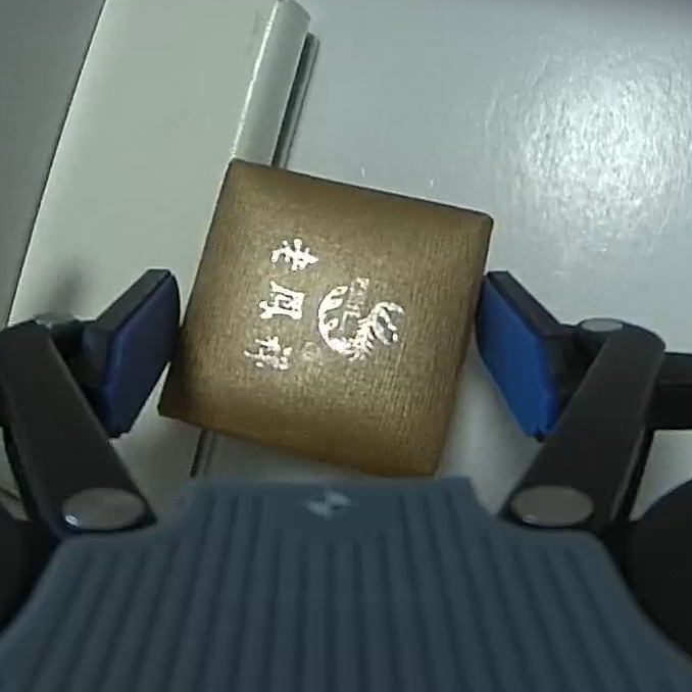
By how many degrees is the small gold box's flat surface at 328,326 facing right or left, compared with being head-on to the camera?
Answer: 4 degrees left.
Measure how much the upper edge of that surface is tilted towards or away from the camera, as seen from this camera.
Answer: 2 degrees away.
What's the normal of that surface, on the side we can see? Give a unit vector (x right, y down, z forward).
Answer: (-0.05, -0.01, -1.00)
